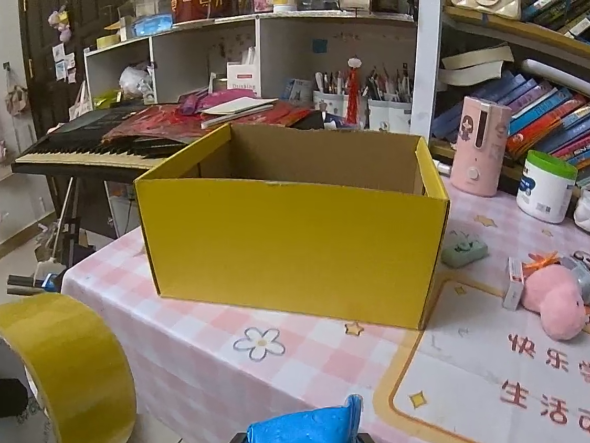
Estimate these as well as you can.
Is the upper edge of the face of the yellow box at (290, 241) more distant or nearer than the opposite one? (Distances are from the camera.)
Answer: Nearer
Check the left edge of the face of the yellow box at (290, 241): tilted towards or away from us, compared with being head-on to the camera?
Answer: Away
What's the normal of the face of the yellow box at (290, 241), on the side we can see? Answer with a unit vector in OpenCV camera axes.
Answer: [-0.20, 0.44, -0.88]
